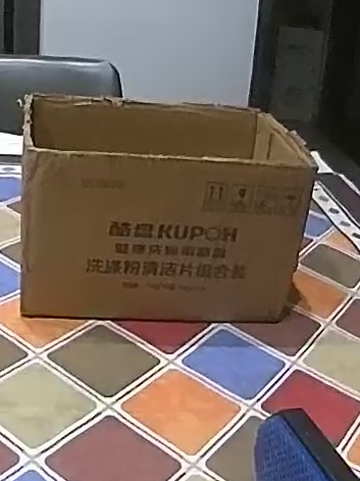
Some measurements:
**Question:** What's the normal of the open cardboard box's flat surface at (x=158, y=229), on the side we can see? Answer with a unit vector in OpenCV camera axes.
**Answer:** [0.17, 0.50, -0.85]

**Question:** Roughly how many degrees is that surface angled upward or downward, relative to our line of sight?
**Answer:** 29° down

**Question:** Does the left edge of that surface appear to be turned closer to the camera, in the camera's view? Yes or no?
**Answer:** Yes

